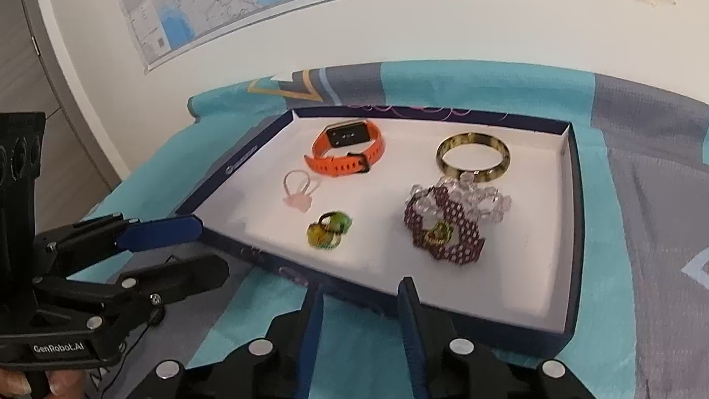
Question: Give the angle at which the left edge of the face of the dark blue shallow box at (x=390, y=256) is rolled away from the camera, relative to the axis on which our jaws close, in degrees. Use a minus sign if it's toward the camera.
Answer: 14

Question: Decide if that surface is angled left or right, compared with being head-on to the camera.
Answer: left

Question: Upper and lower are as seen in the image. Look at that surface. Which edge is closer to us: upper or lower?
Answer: the lower edge

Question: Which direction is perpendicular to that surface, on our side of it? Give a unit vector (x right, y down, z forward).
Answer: x=-0.25, y=-0.73, z=-0.64

